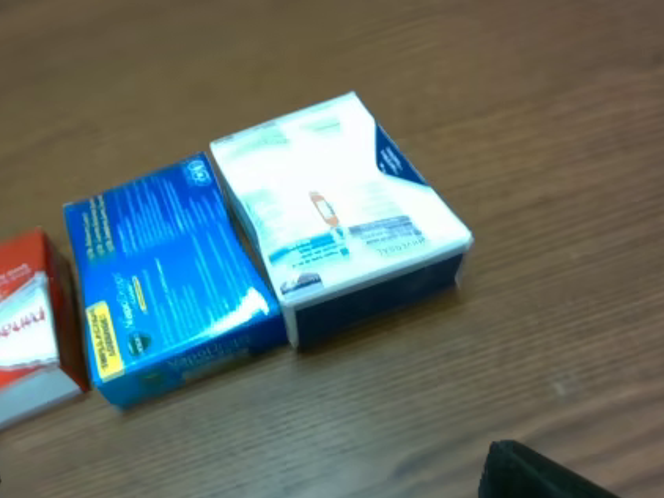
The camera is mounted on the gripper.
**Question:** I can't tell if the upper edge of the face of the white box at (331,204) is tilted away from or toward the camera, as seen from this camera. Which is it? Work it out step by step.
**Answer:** Normal (right, down, forward): x=-0.02, y=-0.63, z=-0.78
Result: away

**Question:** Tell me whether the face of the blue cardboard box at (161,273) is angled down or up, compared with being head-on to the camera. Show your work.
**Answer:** Normal (right, down, forward): x=-0.06, y=-0.60, z=-0.79
Result: up

